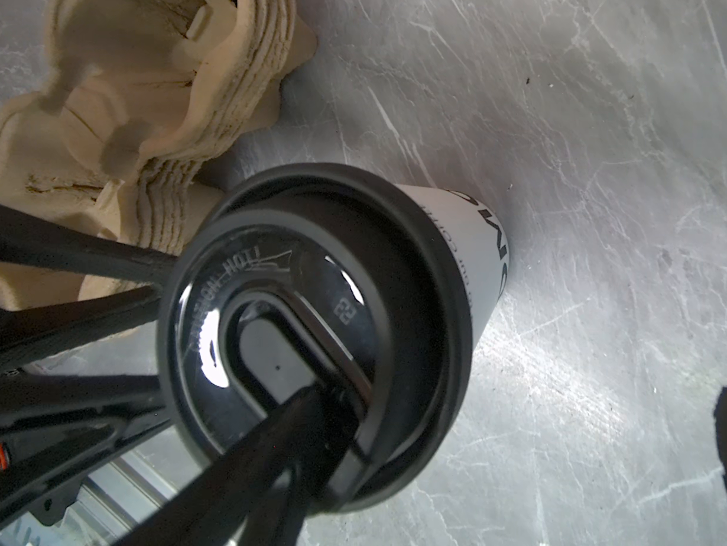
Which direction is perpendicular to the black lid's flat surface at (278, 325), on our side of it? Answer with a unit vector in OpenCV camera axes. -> (-0.55, 0.19, -0.81)
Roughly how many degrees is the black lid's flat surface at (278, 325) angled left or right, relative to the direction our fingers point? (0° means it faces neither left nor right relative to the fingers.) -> Left by 15°.
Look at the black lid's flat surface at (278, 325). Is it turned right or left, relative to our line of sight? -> Left.
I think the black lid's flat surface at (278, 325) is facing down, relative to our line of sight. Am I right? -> Yes.
